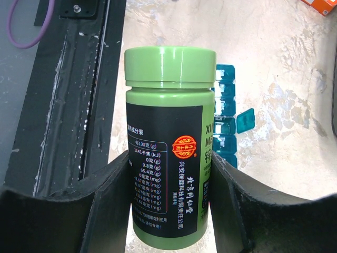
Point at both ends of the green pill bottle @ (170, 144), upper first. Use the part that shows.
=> (169, 46) and (170, 249)
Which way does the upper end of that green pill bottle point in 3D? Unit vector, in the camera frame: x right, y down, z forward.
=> [-0.01, -0.98, -0.21]
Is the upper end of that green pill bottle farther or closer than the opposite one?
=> closer
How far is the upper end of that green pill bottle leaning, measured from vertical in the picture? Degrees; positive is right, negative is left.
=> 0
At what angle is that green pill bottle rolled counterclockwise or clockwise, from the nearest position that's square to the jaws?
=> 0°
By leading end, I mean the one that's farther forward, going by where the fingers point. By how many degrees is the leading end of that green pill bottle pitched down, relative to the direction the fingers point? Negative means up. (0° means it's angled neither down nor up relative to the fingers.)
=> -52
